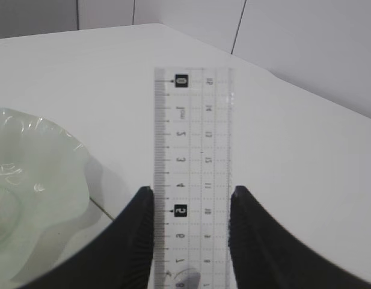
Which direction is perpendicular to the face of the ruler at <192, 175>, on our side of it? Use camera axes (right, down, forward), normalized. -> (0.07, 0.09, -0.99)
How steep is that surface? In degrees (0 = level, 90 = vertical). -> 59°
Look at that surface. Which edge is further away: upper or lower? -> the lower edge
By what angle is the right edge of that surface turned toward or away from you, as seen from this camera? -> 6° away from me
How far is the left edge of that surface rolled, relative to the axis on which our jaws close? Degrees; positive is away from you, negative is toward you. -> -4
